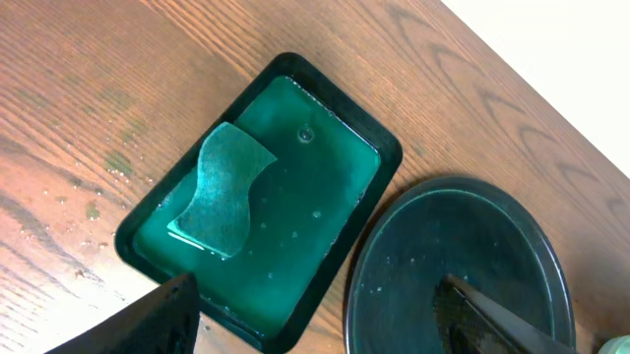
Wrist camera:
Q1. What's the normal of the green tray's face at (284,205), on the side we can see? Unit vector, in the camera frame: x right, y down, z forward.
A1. x=0.36, y=-0.20, z=-0.91

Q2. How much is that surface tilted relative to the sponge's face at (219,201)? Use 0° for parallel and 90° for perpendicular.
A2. 7°

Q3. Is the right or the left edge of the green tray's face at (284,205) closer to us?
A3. the left edge

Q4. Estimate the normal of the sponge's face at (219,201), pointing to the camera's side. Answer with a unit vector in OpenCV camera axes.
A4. x=0.47, y=-0.16, z=-0.87

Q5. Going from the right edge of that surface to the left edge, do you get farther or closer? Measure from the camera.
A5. closer

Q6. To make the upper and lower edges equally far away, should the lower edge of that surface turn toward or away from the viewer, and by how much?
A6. turn it 5° away from the viewer

